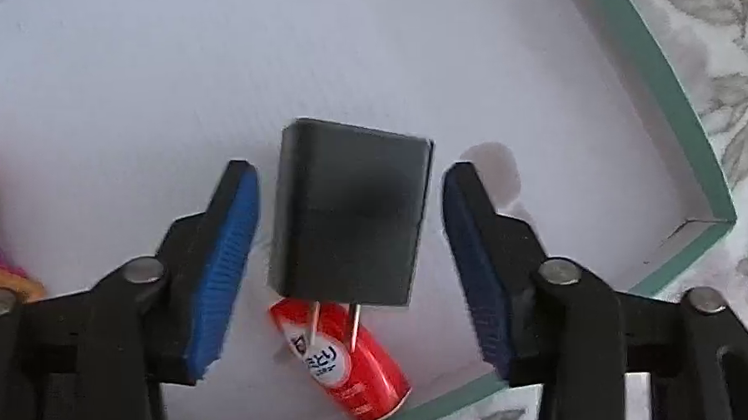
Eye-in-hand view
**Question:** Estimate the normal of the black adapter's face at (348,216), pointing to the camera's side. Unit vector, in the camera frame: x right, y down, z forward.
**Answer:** [0.19, 0.17, -0.97]

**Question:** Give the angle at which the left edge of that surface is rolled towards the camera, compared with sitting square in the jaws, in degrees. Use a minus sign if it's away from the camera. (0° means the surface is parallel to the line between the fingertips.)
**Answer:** 7

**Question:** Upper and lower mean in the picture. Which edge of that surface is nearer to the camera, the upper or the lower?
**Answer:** upper

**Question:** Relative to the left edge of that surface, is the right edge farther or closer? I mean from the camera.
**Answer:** farther

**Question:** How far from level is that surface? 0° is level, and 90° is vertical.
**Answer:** 15 degrees

